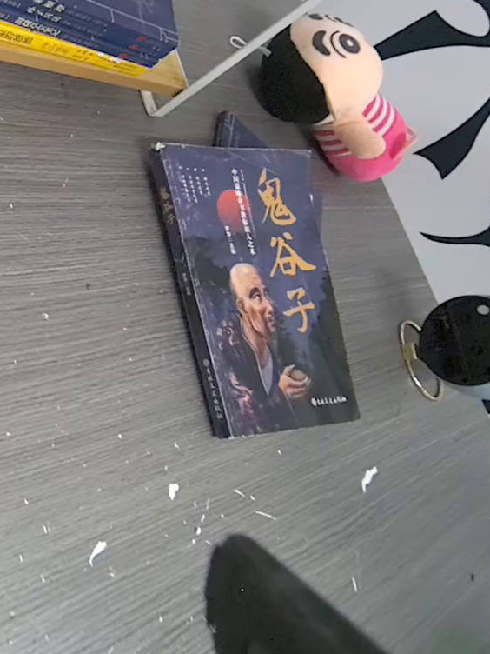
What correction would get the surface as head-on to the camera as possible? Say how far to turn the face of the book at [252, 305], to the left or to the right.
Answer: Turn it 53 deg left
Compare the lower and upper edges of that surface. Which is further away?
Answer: Upper
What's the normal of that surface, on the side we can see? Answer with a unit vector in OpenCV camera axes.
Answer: x=0.76, y=-0.23, z=-0.60
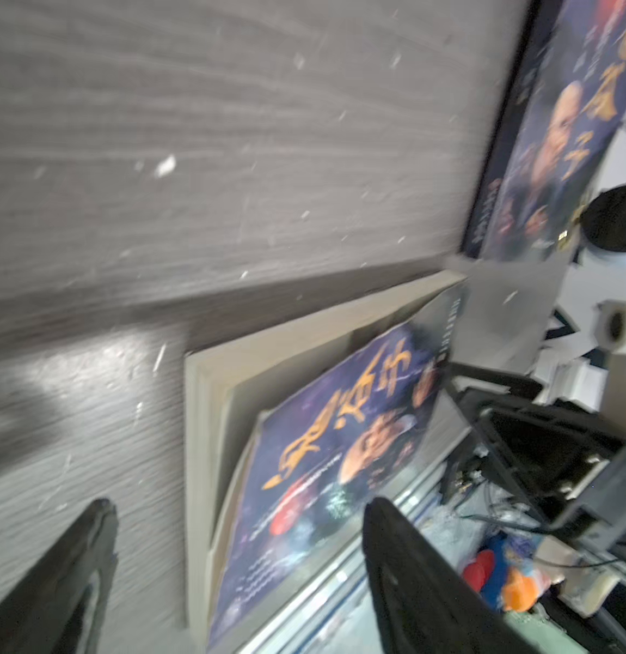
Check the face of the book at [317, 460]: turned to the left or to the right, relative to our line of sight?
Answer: Right
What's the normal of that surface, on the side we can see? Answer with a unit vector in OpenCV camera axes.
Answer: x=0.78, y=0.41, z=-0.48
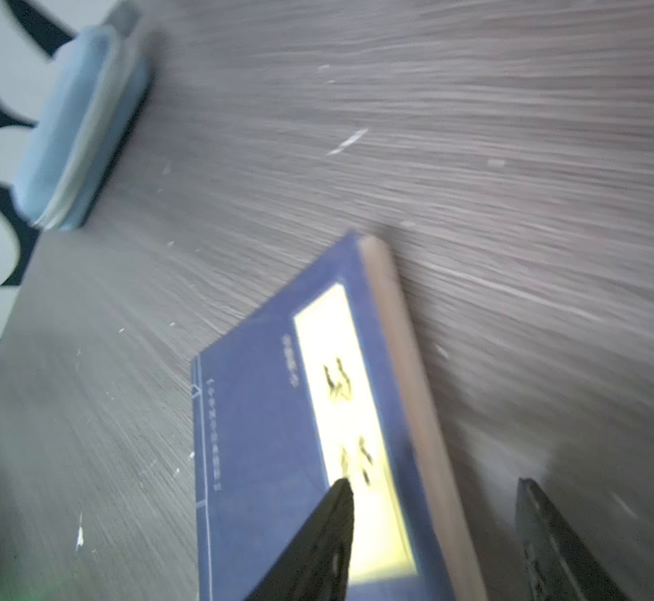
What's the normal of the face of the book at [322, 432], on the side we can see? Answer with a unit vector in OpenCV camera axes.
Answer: x=-0.71, y=-0.17, z=-0.68
